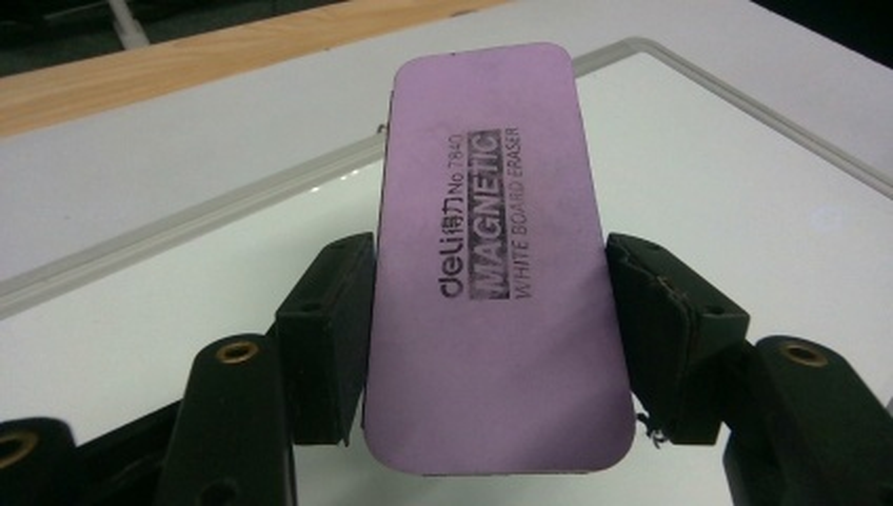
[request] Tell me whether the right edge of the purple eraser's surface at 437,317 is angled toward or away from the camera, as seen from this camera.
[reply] toward
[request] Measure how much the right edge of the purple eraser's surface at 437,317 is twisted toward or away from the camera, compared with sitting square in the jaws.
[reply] toward by 12°
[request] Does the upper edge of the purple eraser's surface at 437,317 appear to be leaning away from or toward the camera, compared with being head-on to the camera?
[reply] away
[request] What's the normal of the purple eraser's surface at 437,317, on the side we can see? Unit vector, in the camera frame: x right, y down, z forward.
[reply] (-0.20, -0.33, -0.92)
